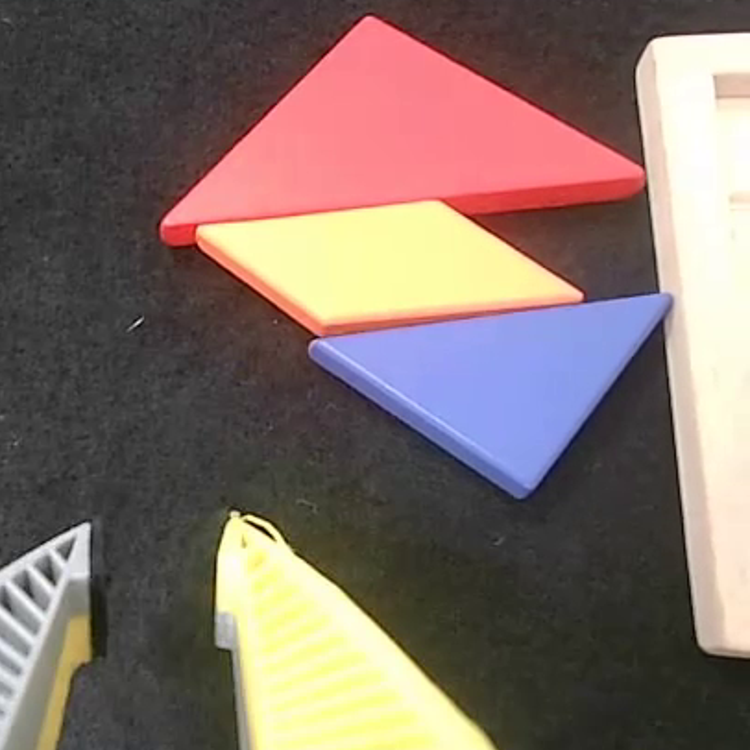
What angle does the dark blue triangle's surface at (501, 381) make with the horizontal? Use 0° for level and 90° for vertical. 1 degree
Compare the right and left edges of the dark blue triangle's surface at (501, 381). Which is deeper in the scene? right
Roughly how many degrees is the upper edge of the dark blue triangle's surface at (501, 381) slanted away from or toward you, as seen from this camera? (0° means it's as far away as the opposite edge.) 23 degrees away
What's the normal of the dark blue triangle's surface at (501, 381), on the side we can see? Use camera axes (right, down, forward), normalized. [0.11, -0.39, -0.92]
